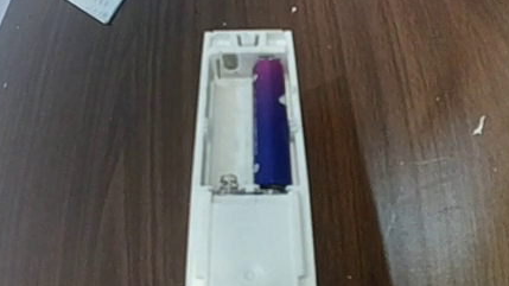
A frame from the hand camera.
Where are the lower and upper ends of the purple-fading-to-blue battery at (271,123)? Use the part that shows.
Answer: (272,188) and (269,58)
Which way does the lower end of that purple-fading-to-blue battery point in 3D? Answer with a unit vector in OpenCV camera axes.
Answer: x=0.00, y=0.85, z=-0.53
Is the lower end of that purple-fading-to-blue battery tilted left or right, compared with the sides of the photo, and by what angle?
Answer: 2° right
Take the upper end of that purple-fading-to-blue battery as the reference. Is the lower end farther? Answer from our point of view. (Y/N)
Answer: N
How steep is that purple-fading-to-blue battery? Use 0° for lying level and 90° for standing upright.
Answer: 8°
